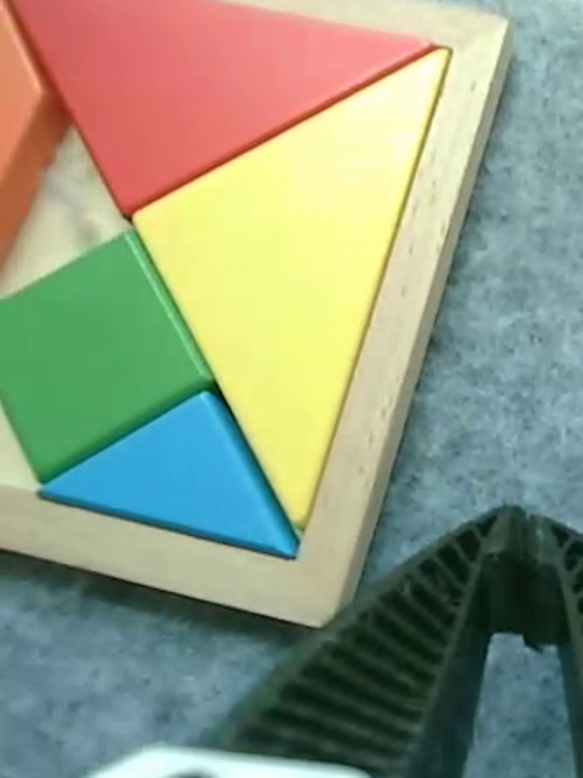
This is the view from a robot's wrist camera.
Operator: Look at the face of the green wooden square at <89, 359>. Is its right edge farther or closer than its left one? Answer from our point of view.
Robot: closer
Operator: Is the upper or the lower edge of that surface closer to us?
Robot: the lower edge
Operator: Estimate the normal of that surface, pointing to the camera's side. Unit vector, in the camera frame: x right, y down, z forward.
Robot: [-0.34, -0.20, -0.92]
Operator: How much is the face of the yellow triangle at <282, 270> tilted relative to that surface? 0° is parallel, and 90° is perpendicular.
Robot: 1°
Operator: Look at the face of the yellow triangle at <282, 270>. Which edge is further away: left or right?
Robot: the left edge
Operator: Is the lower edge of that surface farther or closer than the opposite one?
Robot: closer
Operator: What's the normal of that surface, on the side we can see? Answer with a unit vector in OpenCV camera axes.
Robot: [-0.32, -0.20, -0.93]
